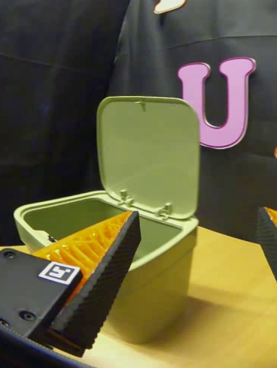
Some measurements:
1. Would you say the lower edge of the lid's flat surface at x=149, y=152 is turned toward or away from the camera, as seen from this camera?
away
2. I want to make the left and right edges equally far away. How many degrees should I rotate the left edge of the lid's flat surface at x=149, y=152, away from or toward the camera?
turn it toward the camera by 36 deg
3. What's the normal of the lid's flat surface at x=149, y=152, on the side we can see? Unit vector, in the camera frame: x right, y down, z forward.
[-0.60, 0.37, -0.71]
